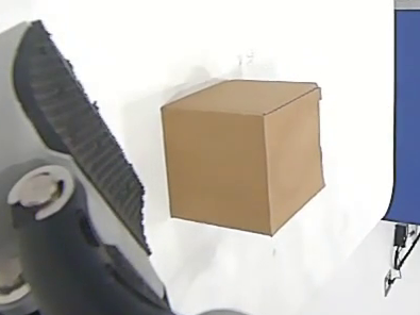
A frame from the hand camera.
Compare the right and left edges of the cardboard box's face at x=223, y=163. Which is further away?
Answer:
left
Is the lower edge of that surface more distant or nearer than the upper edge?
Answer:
more distant
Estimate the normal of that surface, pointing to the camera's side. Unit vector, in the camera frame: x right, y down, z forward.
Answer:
x=-0.56, y=0.35, z=-0.75
